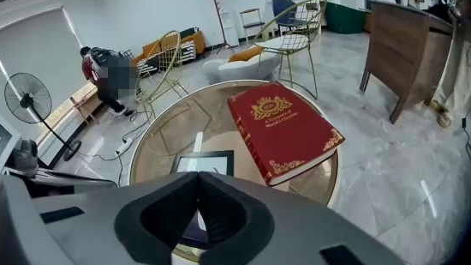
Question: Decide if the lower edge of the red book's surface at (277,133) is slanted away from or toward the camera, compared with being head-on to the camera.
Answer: Toward the camera.

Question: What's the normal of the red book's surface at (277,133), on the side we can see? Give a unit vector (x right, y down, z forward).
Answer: (-0.16, -0.64, -0.75)

